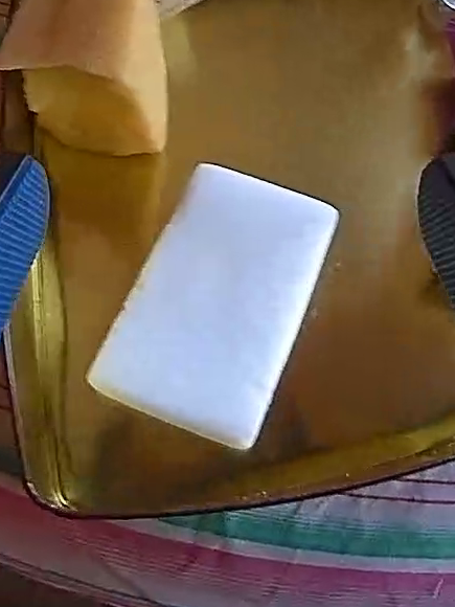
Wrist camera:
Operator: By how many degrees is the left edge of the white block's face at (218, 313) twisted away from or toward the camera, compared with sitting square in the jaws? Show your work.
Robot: Normal (right, down, forward): [0.10, -0.31, -0.95]
Line between the fingertips: [1.00, 0.00, 0.01]
Result: 5 degrees toward
